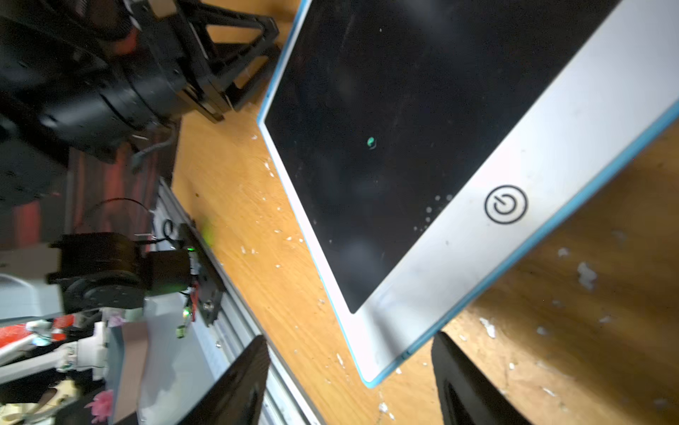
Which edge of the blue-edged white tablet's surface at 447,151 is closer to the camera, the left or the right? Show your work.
Normal (right, down, forward): (-0.77, -0.05, -0.63)
Result: Right.

